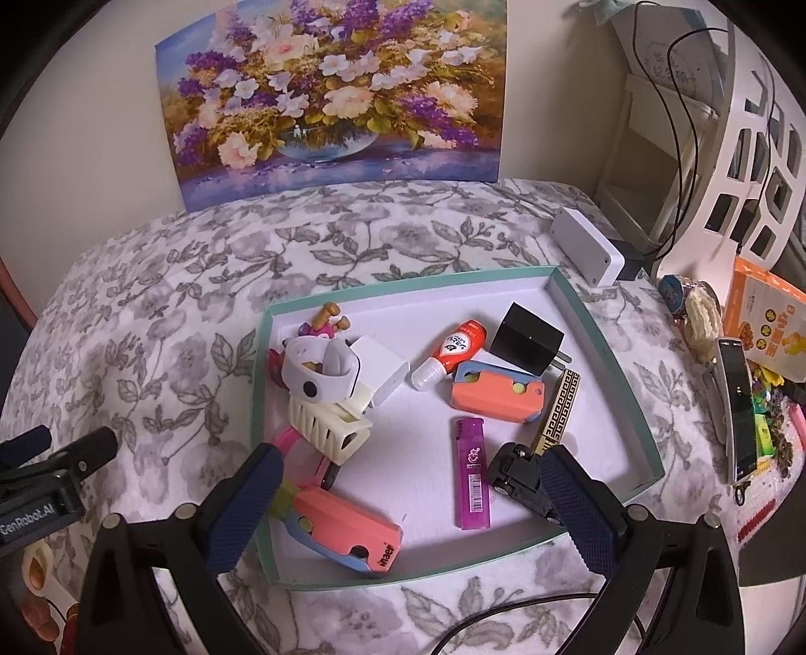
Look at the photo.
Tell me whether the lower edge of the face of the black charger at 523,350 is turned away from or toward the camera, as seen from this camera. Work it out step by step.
Normal (right, down, forward): [-0.52, 0.63, -0.58]
Result: Away.
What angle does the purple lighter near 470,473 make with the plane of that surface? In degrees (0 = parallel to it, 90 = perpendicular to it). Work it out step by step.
Ends: upper 465,417; lower 474,530
Axis, lower to upper (right, down, forward): [0.00, -0.79, 0.61]
Other normal: [-0.52, 0.63, -0.58]
Result: 58 degrees.
